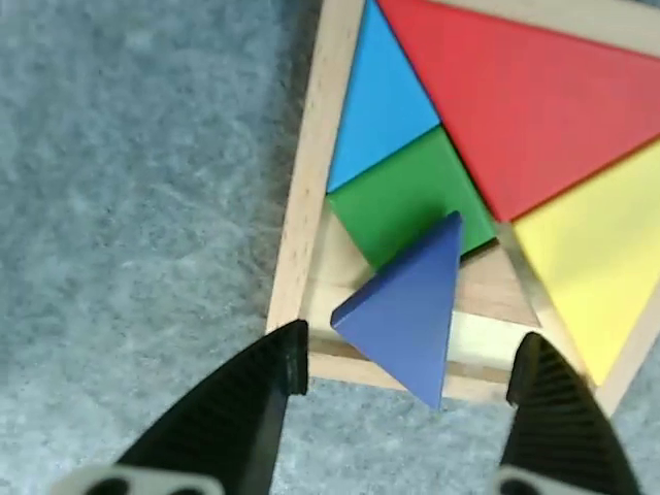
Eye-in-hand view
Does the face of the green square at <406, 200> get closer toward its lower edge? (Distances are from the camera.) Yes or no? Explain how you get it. Normal (right, down, forward): (0.00, 0.38, -0.92)
Result: no
